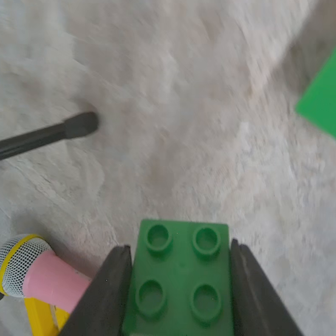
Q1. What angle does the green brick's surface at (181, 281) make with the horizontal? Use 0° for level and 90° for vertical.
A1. 59°.

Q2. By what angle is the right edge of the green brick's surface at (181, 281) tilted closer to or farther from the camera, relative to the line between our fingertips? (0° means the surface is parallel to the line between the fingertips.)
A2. Farther by 1°.

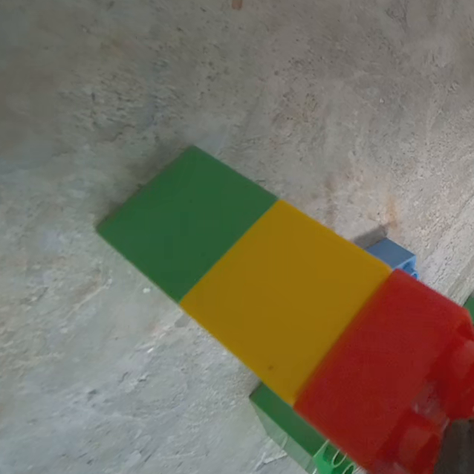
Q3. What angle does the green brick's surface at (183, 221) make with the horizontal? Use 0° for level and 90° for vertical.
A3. 88°.

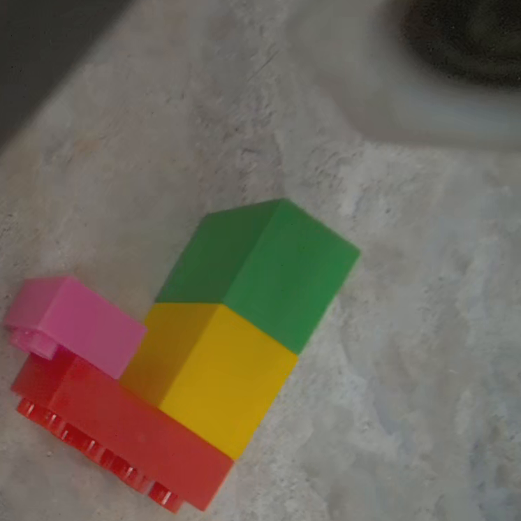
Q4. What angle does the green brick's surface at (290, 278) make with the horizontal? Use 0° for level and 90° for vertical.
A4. 4°.

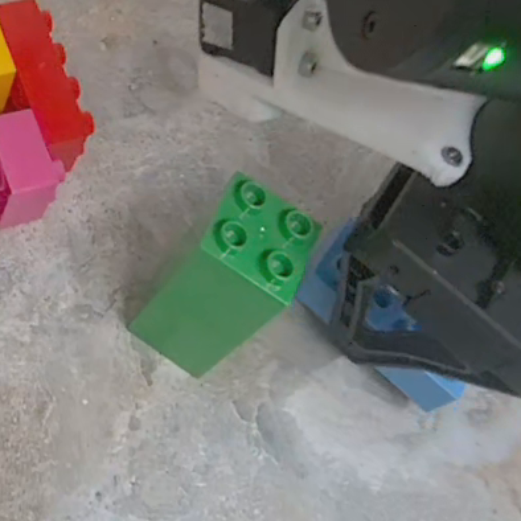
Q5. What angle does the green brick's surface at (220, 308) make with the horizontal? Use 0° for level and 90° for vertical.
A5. 87°.

